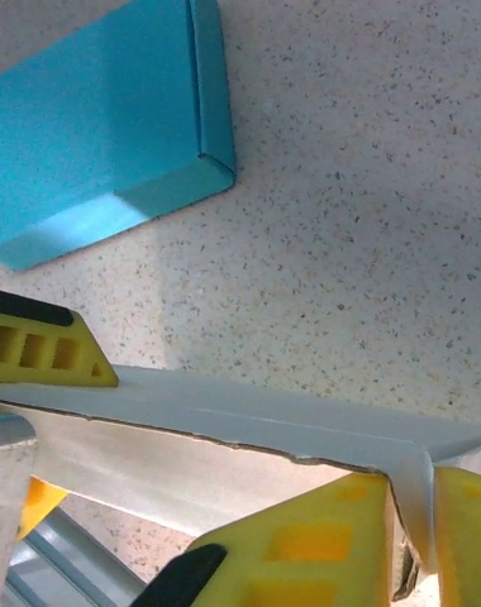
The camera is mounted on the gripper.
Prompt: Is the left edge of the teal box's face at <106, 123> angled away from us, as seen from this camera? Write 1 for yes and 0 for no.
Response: 1

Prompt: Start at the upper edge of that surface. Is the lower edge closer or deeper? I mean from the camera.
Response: Closer.

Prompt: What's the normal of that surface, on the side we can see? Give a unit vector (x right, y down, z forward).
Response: x=-0.61, y=-0.17, z=-0.78

